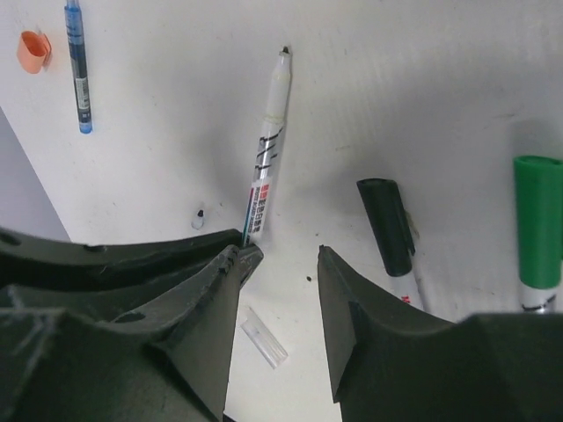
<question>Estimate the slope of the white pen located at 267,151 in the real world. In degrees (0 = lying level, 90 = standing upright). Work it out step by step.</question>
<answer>Ends: upper 286,47; lower 250,246
Axis, lower to upper (right, down, forward): x=0.19, y=-0.83, z=-0.53
Up: x=-0.65, y=0.39, z=-0.65
Result: 6 degrees</answer>
